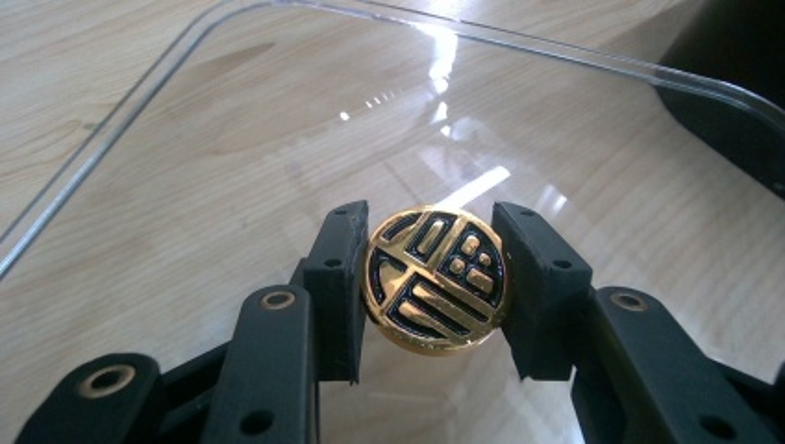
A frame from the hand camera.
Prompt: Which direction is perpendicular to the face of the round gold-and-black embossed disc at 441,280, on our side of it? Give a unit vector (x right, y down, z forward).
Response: x=-0.08, y=-0.41, z=-0.91

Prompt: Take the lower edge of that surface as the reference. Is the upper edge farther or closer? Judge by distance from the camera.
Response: Farther.

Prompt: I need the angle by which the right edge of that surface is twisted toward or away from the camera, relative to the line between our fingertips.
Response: 4 degrees toward.

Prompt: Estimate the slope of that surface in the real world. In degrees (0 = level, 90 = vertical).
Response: 8 degrees.

